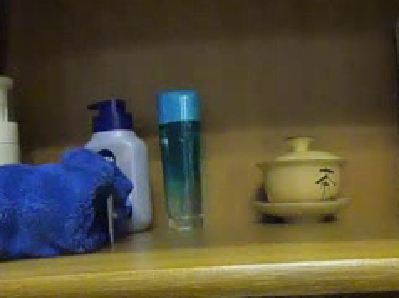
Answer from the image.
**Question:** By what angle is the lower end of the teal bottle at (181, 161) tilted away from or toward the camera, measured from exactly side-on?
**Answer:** away from the camera by 2°

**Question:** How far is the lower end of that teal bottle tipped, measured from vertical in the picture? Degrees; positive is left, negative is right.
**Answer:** -4

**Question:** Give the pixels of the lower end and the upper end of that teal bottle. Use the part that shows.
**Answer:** (186, 232) and (177, 90)

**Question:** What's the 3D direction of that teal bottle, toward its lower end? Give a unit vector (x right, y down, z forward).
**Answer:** (0.06, 1.00, 0.01)

